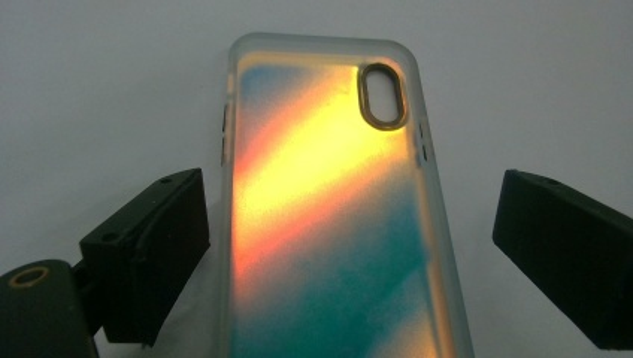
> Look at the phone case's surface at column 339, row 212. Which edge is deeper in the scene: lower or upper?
upper
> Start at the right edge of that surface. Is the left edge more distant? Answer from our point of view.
no
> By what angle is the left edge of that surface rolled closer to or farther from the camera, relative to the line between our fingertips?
9 degrees closer
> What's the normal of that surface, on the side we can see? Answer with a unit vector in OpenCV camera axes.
x=0.15, y=-0.36, z=-0.92
